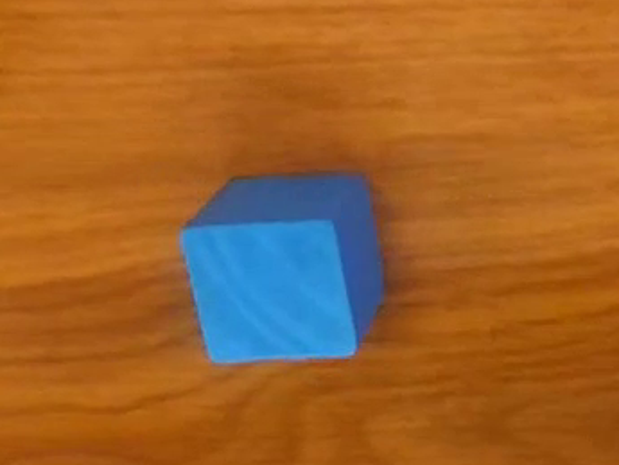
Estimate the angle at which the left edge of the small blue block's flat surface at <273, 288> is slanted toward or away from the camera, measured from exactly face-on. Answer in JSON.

{"direction": "away", "degrees": 16}

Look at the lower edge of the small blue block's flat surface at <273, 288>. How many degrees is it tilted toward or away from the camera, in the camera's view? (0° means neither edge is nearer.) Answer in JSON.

{"direction": "away", "degrees": 25}

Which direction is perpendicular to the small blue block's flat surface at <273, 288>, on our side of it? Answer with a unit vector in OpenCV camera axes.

x=-0.24, y=0.36, z=-0.90

